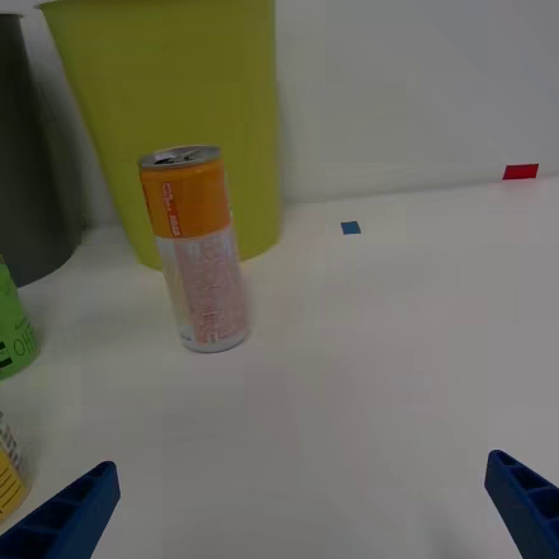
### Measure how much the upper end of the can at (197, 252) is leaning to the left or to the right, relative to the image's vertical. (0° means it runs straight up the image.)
Left by 12 degrees.

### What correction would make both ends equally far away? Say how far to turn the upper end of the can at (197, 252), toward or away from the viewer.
Turn it away from the viewer by 23 degrees.

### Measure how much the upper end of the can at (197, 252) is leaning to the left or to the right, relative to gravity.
0 degrees.

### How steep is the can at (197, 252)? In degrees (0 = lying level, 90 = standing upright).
90 degrees.

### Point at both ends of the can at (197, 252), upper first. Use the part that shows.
(175, 147) and (218, 351)

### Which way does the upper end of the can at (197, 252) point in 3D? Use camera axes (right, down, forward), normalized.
[-0.11, -0.89, -0.45]

